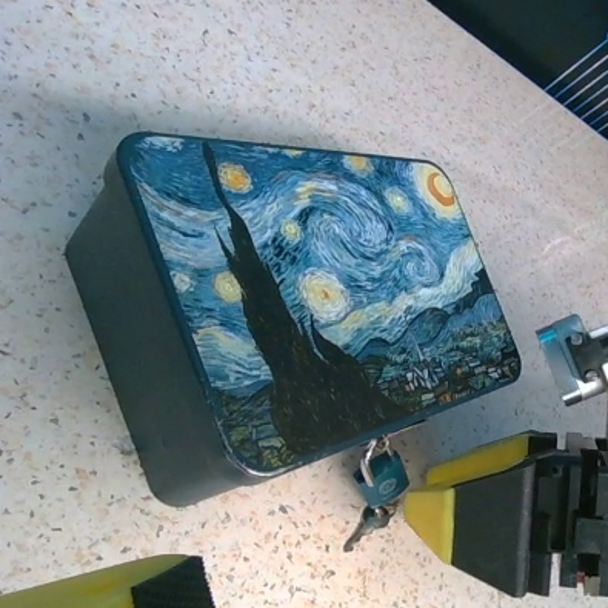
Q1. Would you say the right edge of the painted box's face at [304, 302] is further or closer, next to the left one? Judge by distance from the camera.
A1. Further

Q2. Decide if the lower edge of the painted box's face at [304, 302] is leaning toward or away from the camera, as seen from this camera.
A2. Toward

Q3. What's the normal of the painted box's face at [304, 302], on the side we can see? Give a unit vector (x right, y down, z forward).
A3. x=0.51, y=-0.38, z=-0.77

